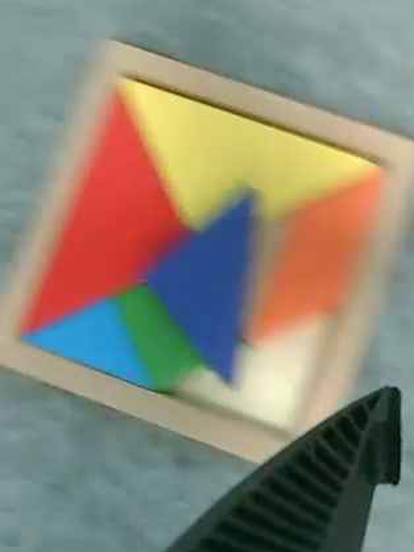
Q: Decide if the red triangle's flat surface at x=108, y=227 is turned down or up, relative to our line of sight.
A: up
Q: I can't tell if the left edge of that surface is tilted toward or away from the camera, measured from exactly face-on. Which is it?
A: away
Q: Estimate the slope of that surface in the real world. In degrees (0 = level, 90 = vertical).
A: 3 degrees
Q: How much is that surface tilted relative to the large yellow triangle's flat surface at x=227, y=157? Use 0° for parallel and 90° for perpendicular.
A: 3 degrees
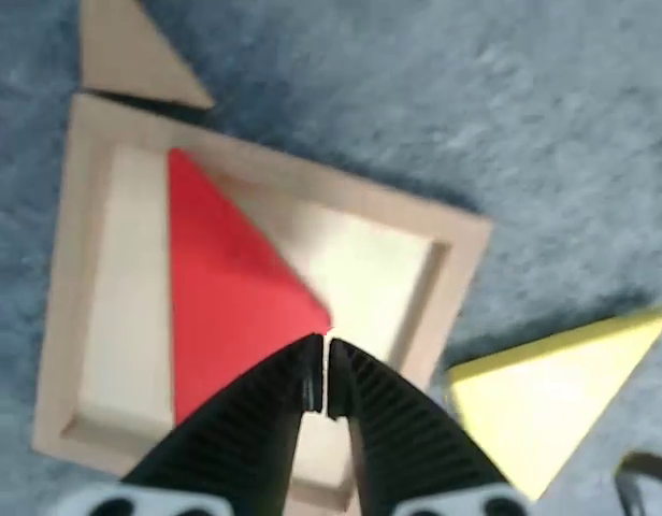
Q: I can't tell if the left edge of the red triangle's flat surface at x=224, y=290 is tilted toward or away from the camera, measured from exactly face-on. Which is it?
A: away
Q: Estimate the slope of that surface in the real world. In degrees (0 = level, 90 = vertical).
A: 2 degrees
